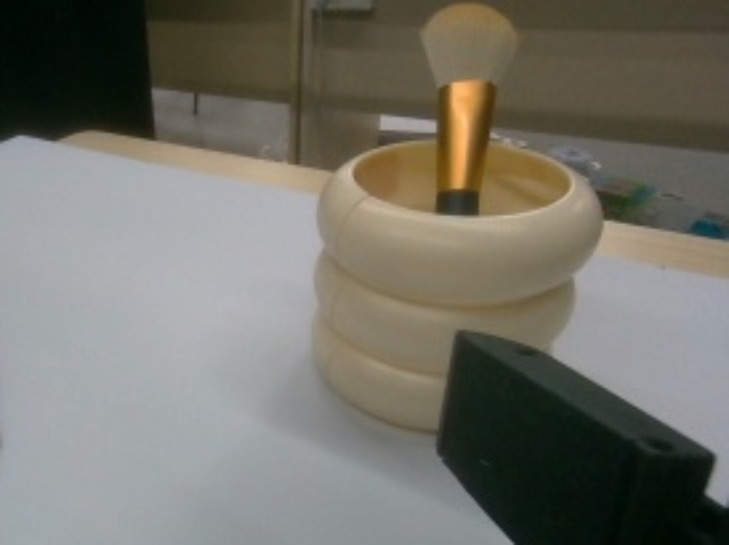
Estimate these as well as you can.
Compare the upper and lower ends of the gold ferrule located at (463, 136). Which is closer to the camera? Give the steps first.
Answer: Ends: upper (469, 80); lower (457, 190)
Axis, lower to upper (right, down, forward): x=0.09, y=-0.99, z=0.08
Result: The lower end.
